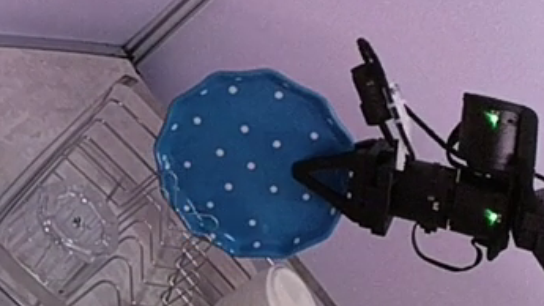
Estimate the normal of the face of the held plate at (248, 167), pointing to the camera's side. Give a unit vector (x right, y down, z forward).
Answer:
x=-0.03, y=0.06, z=-1.00
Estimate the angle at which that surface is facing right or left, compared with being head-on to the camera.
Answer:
left by 4°
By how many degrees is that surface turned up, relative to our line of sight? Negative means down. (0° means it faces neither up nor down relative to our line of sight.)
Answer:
-5
